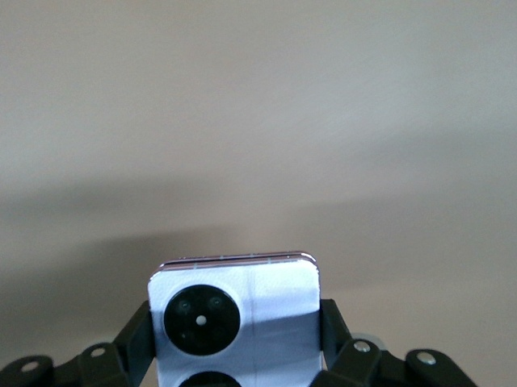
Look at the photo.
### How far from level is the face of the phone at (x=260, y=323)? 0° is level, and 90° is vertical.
3 degrees

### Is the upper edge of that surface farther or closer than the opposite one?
closer

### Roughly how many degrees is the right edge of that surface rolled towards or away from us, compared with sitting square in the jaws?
away by 5 degrees

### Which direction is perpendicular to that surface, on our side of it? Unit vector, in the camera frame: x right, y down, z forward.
x=0.10, y=0.09, z=-0.99

